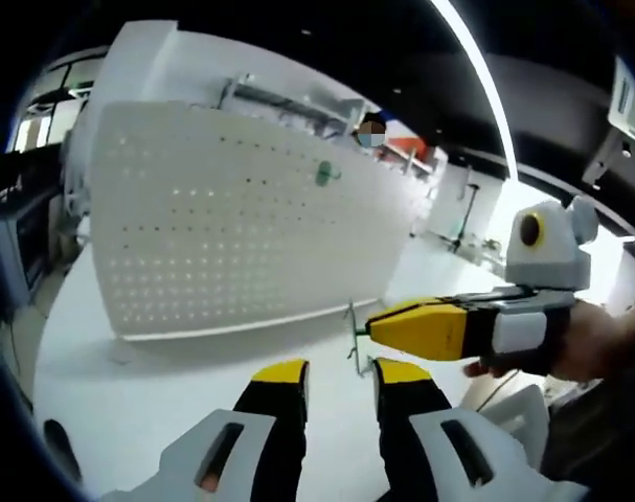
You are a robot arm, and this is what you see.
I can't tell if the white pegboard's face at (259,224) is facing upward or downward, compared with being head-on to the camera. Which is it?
downward
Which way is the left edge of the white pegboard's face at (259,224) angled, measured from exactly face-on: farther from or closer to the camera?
closer to the camera
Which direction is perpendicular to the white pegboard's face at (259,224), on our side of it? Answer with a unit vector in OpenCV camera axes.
[0.54, 0.42, -0.73]
